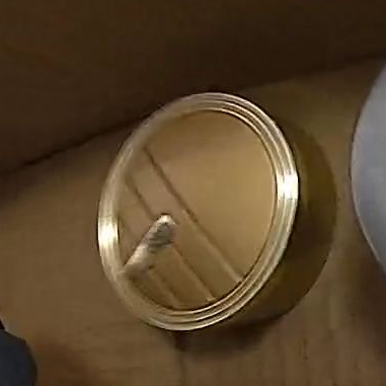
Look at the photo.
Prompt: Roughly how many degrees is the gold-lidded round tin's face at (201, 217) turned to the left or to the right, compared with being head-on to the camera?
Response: 34° left.

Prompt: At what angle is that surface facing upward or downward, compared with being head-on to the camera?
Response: 8° up.

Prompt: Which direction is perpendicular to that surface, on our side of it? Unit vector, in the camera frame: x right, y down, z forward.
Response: [-0.56, -0.16, -0.81]

